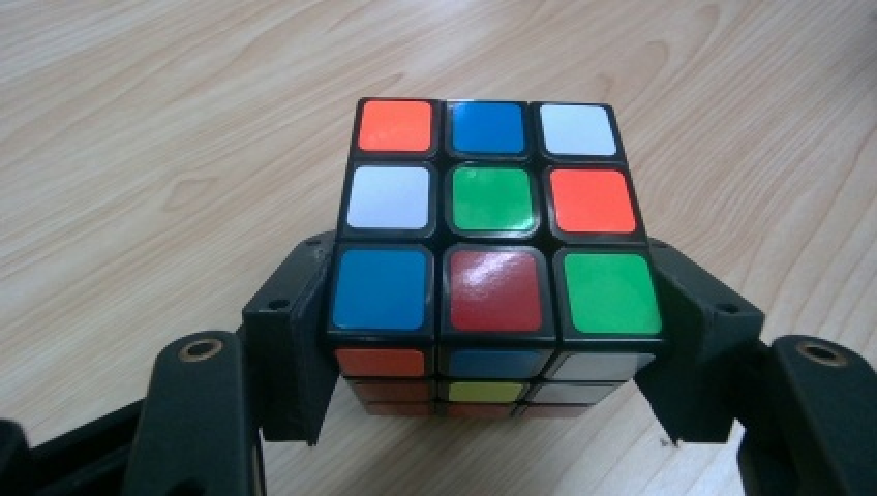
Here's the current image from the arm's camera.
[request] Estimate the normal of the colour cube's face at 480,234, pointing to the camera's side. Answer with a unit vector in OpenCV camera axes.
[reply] (0.02, -0.45, -0.89)
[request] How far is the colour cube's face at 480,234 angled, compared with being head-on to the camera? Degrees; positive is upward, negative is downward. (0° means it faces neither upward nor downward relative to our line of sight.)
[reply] 29
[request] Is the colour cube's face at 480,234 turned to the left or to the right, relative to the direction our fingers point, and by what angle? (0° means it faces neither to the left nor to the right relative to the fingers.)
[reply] right by 1 degree
